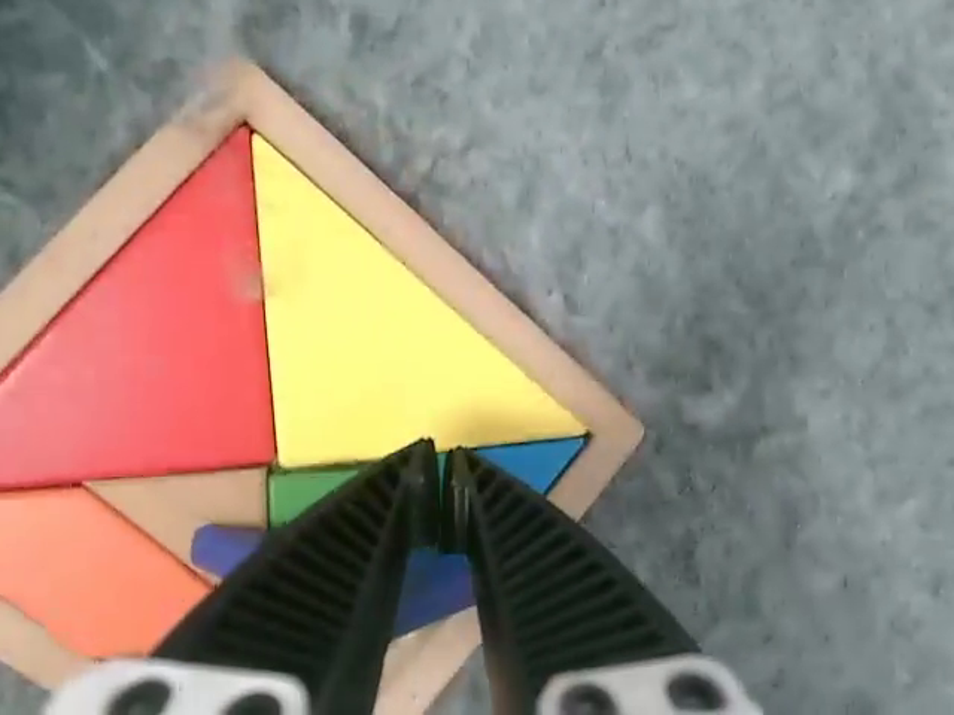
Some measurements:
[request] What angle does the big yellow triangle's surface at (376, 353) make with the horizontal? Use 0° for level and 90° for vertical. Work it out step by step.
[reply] Normal (right, down, forward): (0.23, 0.04, -0.97)
Up: (0.22, 0.05, -0.97)
Result: 1°.
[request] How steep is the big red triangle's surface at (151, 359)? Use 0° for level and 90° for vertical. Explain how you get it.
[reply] Normal (right, down, forward): (0.19, 0.03, -0.98)
Up: (0.22, 0.05, -0.97)
Result: 2°.
